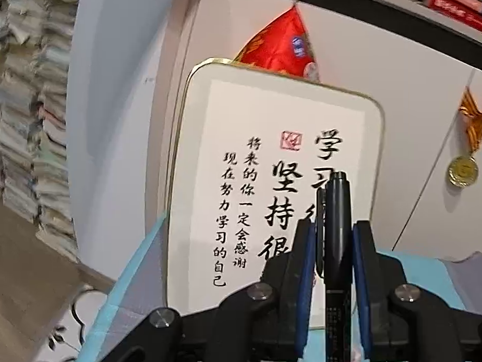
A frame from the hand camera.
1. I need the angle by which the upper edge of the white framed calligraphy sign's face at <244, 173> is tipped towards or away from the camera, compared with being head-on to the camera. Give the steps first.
Normal (right, down, forward): (0.16, 0.10, -0.98)
Result: Towards by 5 degrees
